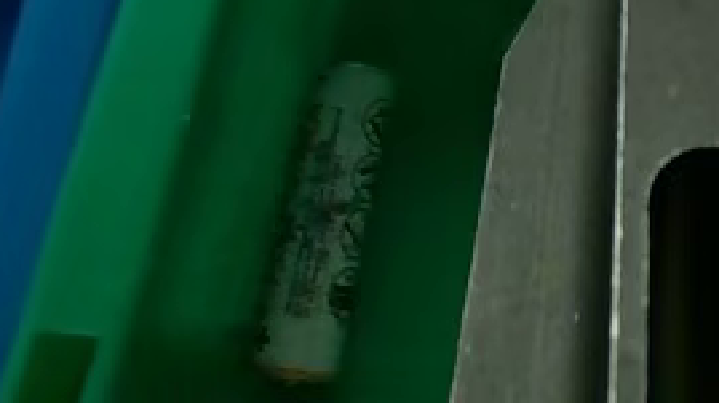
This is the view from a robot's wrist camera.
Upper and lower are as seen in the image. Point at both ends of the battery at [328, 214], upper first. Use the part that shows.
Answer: [358, 64] and [293, 383]
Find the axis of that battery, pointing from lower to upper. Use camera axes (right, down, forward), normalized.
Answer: (0.16, -0.99, 0.06)
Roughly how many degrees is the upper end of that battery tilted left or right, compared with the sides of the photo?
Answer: Right by 11 deg.
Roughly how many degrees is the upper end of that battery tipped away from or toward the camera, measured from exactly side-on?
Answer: Away from the camera by 2 deg.
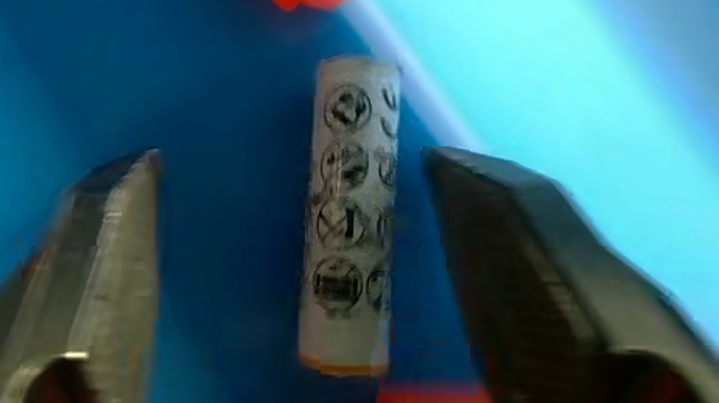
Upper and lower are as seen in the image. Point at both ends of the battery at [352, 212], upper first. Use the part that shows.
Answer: [357, 57] and [345, 376]
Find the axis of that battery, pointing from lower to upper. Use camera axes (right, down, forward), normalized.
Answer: (0.04, -0.99, 0.12)
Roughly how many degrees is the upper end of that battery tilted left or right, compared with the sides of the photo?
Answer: Right by 2 deg.
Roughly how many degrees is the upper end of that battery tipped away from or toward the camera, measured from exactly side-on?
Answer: Away from the camera by 6 deg.
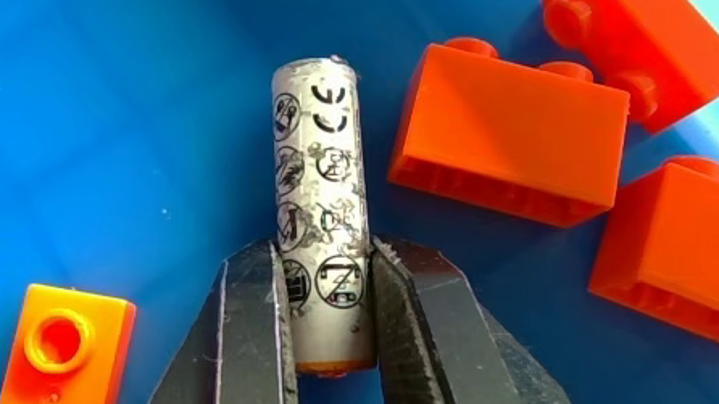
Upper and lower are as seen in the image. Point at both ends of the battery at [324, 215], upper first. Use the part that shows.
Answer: [313, 58] and [334, 373]
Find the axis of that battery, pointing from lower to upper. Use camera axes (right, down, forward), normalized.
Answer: (-0.08, -0.92, 0.38)
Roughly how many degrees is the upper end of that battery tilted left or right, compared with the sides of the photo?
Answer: Left by 4 deg.
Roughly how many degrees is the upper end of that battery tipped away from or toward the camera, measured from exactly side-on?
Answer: Away from the camera by 23 deg.
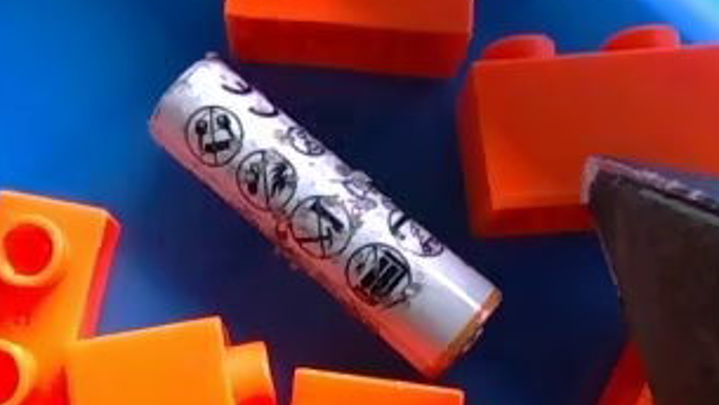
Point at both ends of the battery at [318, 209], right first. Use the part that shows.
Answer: [472, 341] and [173, 84]
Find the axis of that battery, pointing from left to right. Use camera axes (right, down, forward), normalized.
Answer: (0.76, 0.65, -0.10)
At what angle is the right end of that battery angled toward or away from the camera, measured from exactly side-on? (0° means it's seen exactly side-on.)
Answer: Toward the camera by 8 deg.
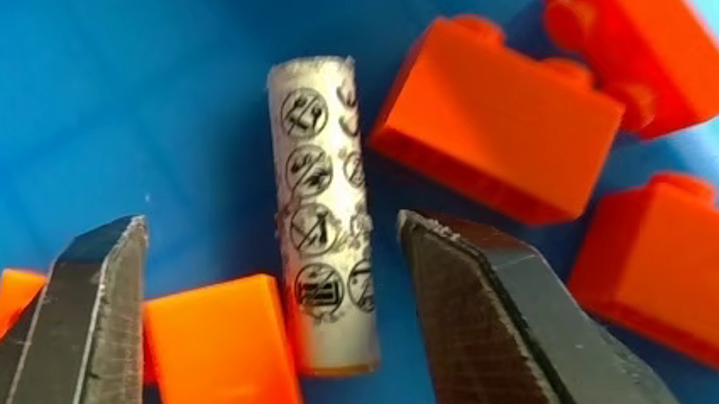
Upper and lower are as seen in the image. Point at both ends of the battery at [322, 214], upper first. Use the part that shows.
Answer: [303, 58] and [341, 374]
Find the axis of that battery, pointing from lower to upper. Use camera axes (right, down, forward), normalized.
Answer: (-0.12, -0.99, 0.09)
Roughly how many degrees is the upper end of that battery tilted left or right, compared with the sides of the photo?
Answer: Left by 7 deg.
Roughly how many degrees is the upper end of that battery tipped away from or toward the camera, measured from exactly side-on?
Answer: Away from the camera by 5 deg.
